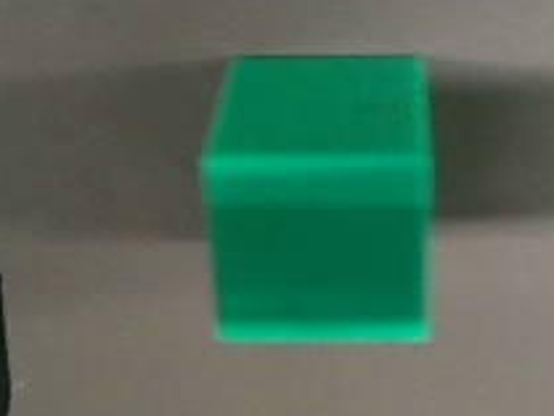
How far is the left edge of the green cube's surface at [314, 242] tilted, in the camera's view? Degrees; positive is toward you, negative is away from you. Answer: -5
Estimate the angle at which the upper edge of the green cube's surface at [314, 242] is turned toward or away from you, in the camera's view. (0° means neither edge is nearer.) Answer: 34° toward me
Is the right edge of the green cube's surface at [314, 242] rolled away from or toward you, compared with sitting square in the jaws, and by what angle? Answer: 2° toward me
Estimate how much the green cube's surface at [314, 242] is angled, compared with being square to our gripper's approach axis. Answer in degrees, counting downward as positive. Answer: 9
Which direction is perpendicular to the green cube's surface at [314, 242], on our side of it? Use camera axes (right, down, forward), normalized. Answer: [-0.11, 0.53, -0.84]
